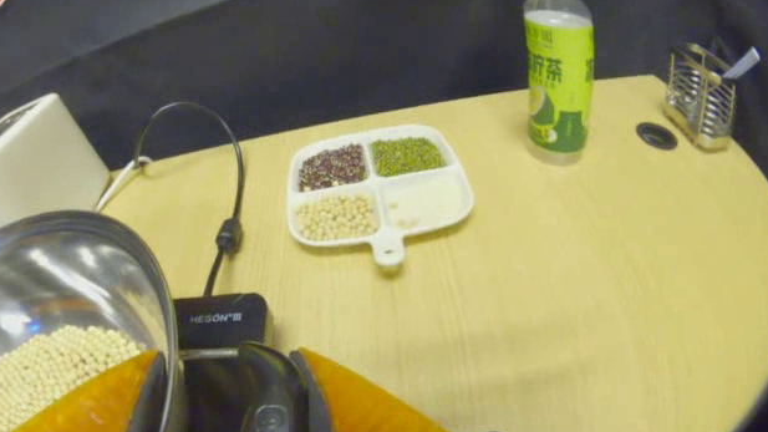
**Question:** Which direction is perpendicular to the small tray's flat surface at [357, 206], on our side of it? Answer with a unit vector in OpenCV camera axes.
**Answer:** x=-0.12, y=-0.70, z=-0.71

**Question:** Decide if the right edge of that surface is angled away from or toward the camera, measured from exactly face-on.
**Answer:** Toward the camera.

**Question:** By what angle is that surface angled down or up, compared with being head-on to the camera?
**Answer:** Up by 46°.

